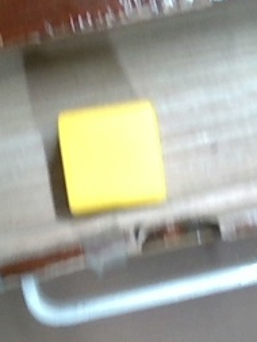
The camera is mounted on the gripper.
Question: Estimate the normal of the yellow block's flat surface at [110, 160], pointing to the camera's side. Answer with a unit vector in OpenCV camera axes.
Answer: (0.04, -0.02, -1.00)

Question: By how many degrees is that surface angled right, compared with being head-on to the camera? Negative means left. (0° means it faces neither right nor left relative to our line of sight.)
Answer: 0

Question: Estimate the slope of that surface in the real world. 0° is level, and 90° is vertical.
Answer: 1°

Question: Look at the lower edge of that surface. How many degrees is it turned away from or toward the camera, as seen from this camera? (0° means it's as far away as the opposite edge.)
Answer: 2° toward the camera

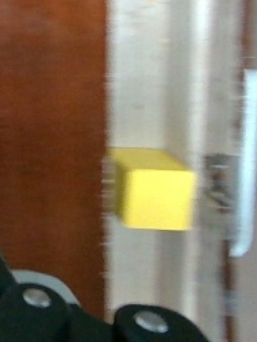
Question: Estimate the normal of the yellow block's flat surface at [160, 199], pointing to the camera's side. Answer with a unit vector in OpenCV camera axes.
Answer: (0.36, 0.36, -0.86)

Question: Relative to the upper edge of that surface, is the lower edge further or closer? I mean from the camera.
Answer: further

